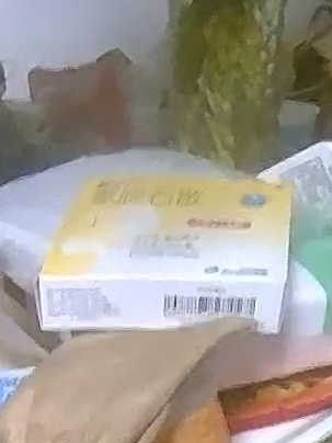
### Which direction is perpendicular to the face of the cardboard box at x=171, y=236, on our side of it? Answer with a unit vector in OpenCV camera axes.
x=0.01, y=-0.87, z=-0.49

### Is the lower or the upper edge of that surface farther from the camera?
upper

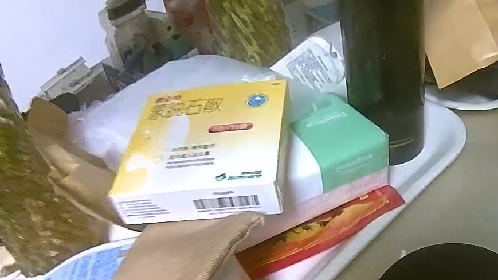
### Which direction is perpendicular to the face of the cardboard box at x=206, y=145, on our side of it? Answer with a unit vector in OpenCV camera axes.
x=-0.19, y=-0.73, z=-0.65

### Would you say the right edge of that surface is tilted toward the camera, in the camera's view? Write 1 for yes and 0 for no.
1

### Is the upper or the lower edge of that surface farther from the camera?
upper

